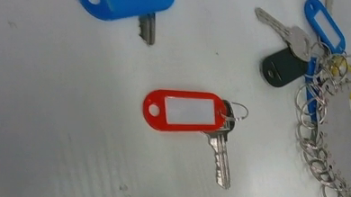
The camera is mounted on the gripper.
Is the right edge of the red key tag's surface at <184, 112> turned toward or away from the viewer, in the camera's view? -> away from the viewer
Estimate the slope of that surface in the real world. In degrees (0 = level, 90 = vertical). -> 2°
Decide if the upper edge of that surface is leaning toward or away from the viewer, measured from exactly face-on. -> away from the viewer
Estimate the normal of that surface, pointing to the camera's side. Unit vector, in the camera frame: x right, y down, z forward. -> x=0.43, y=-0.18, z=-0.88
